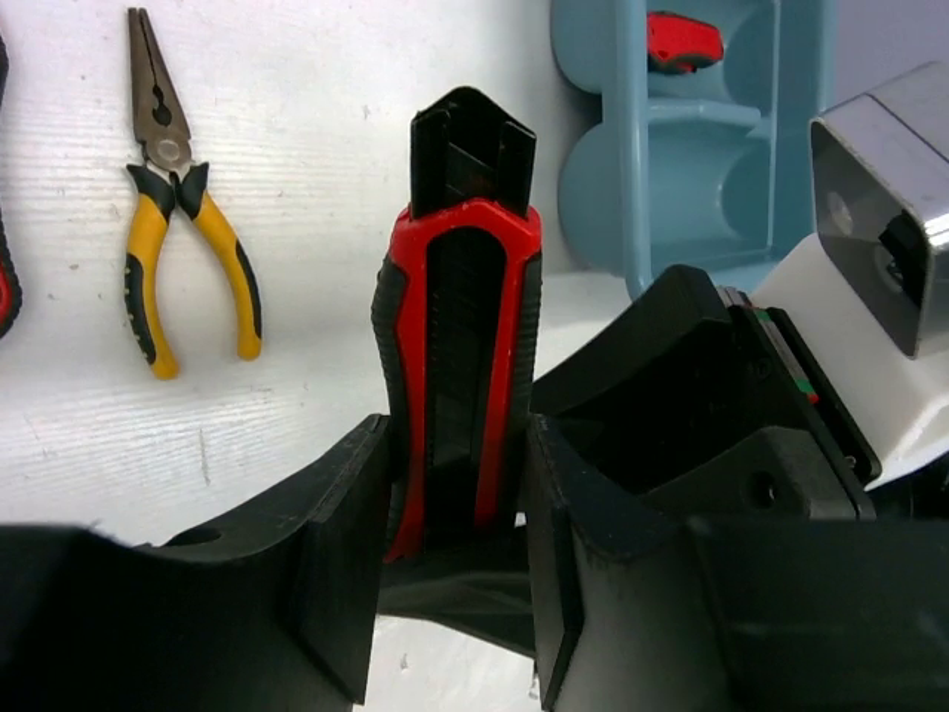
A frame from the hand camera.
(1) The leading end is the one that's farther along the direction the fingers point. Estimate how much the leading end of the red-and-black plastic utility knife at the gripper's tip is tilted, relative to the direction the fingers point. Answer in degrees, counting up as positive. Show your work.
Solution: Ends: upper <468, 88>; lower <455, 561>
Axis, lower to upper (right, down, forward): [0.03, -0.86, -0.51]
Fingers: [0.00, -0.76, 0.64]
Result: 70
